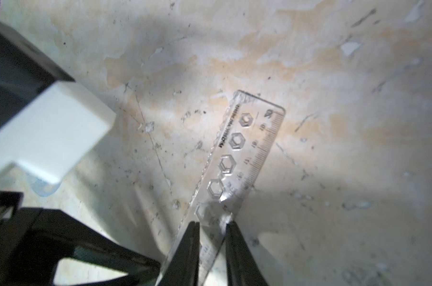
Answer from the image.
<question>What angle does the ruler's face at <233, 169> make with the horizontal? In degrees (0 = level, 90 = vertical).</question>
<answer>0°</answer>
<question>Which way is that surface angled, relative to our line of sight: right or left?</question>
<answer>left</answer>
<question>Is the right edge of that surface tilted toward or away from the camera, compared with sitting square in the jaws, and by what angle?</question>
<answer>toward the camera by 23°</answer>
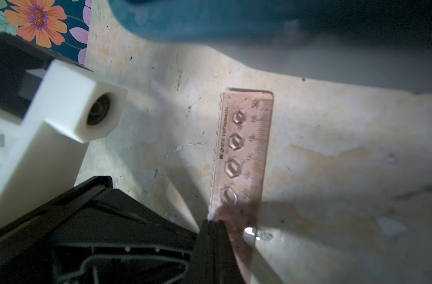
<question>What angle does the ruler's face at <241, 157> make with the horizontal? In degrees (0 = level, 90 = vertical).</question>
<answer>1°</answer>
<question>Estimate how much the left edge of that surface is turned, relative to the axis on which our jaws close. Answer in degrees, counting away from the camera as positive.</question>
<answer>39</answer>
